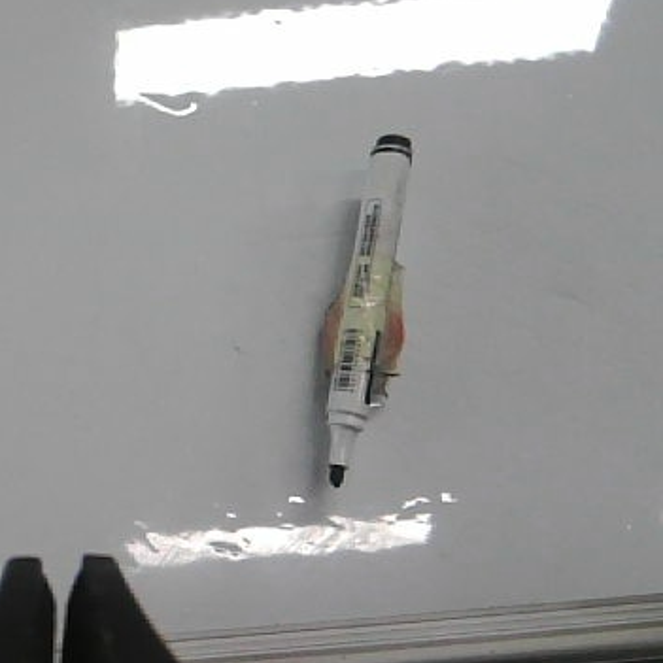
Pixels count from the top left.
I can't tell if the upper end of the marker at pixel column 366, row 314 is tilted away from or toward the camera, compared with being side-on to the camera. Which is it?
away from the camera

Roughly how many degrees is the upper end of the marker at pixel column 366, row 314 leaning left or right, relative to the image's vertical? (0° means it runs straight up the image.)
right by 9°

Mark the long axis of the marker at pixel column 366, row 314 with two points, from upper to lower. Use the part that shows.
column 395, row 134 and column 339, row 487

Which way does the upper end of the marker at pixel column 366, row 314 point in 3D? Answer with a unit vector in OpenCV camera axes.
(0.15, -0.95, 0.28)

